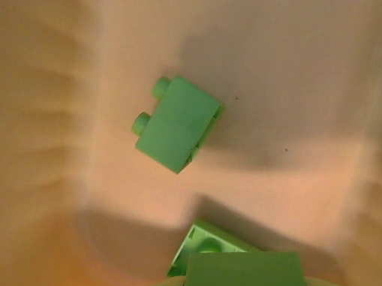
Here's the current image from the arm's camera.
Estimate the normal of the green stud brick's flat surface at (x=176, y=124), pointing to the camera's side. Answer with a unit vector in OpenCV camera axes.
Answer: (-0.17, 0.09, -0.98)
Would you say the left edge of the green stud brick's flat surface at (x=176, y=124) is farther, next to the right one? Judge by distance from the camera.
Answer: yes
